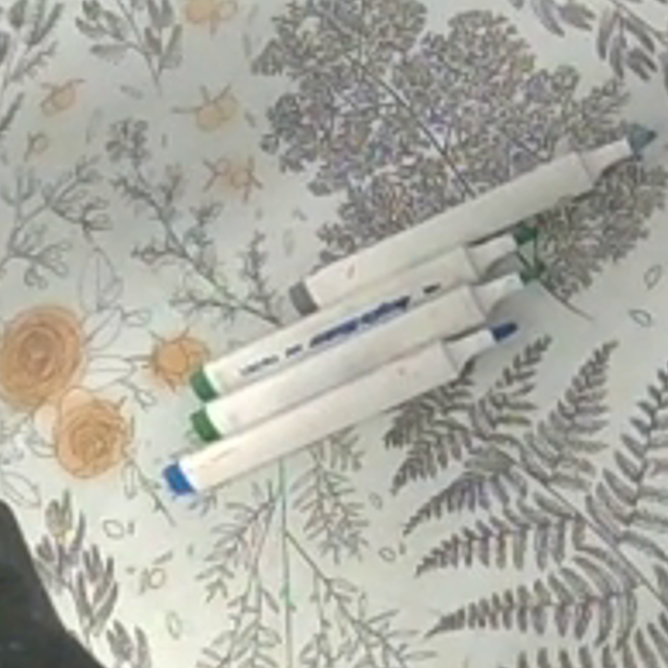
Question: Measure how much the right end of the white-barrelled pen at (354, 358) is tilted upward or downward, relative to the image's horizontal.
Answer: 25 degrees up

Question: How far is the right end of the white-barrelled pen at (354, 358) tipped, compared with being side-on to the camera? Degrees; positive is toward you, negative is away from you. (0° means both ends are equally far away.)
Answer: 8

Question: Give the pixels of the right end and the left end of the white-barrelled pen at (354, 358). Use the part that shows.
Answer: (521, 280) and (195, 431)

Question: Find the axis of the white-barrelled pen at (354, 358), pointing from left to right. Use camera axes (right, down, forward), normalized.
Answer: x=0.89, y=-0.43, z=-0.15

